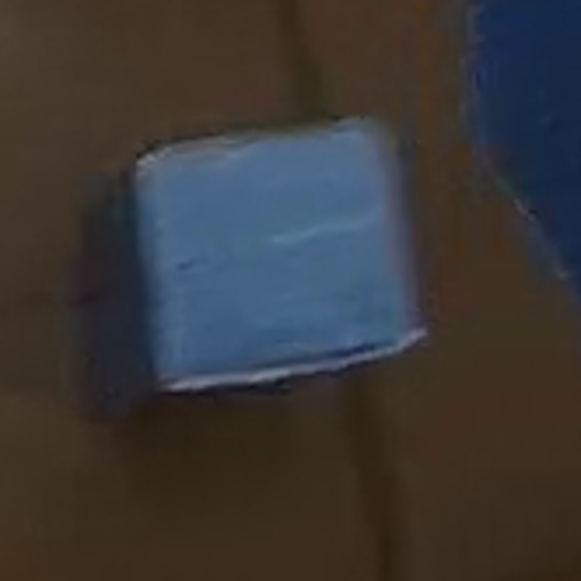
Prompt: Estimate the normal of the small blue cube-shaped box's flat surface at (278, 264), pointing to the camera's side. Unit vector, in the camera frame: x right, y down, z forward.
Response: x=0.30, y=-0.13, z=-0.95

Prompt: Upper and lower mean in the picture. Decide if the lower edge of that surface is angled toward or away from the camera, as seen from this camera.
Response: toward the camera

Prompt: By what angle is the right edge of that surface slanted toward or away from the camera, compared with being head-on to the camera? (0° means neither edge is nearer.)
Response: away from the camera by 17 degrees

